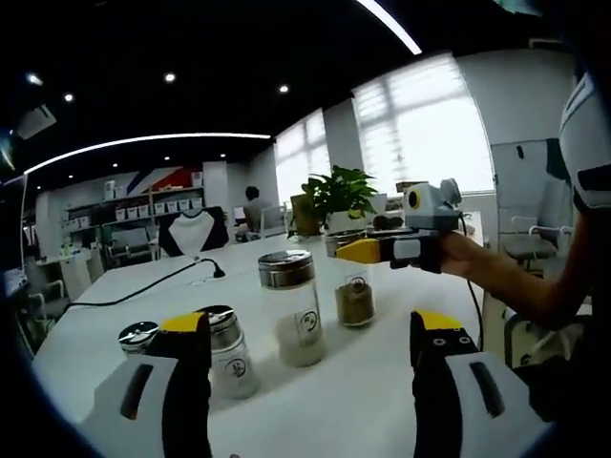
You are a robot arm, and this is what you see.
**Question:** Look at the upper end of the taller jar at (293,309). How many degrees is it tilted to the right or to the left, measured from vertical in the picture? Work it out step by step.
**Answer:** Ends: upper (284,250); lower (305,366)
Result: Left by 10°

